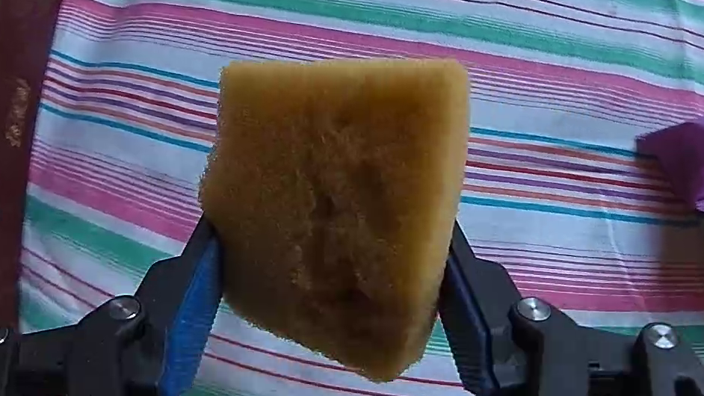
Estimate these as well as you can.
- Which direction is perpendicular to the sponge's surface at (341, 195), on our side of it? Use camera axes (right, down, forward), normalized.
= (-0.39, 0.13, -0.91)
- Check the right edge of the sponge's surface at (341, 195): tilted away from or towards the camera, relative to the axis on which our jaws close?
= towards
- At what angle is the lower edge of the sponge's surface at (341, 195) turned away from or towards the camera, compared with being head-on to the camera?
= away by 8°
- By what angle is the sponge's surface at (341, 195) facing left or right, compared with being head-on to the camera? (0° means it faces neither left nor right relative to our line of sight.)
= left by 24°
